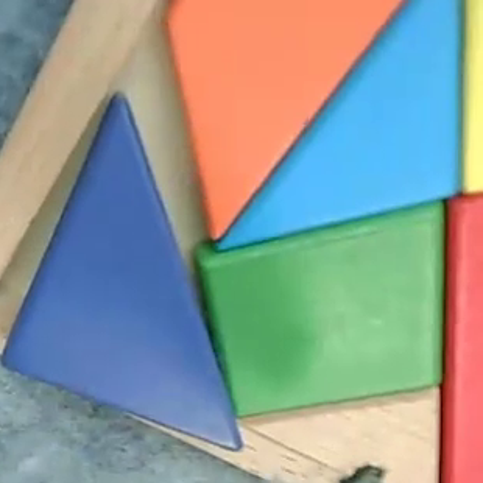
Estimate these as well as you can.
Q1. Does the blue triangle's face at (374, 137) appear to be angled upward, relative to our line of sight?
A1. no

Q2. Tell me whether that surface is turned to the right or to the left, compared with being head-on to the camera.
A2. right

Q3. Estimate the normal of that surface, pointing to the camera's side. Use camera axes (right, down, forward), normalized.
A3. [0.18, 0.40, -0.90]

